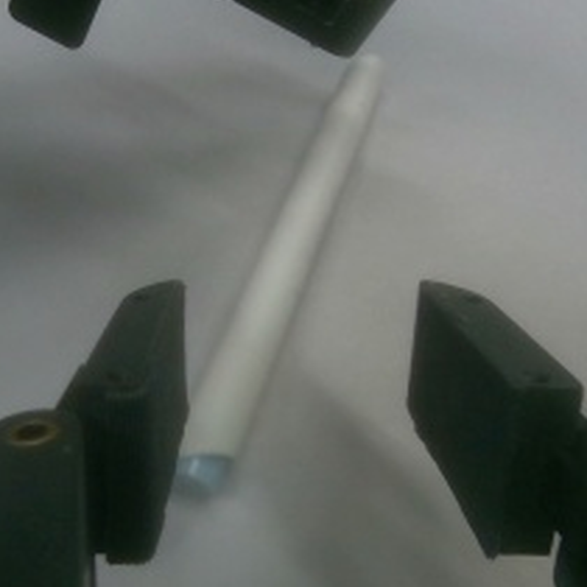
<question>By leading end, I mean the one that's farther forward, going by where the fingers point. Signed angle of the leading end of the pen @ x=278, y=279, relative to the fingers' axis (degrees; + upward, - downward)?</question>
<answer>35</answer>
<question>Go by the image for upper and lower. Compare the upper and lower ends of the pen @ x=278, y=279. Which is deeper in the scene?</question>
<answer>Upper.</answer>
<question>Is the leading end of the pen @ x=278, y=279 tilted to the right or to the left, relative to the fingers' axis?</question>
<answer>Right.</answer>
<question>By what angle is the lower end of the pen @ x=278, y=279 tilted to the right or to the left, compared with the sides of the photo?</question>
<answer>23 degrees left.</answer>
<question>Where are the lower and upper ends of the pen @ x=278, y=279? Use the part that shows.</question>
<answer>x=185, y=498 and x=373, y=56</answer>
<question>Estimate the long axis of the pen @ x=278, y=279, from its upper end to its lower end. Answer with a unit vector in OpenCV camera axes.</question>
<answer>x=-0.30, y=0.76, z=-0.58</answer>
